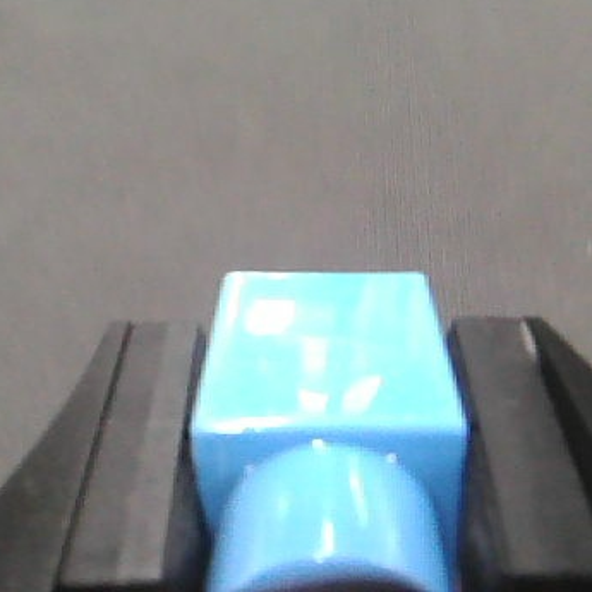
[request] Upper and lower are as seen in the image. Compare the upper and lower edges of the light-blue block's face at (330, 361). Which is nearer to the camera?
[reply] Lower
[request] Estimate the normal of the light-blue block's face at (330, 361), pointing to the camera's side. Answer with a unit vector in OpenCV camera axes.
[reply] (-0.01, -0.82, -0.58)
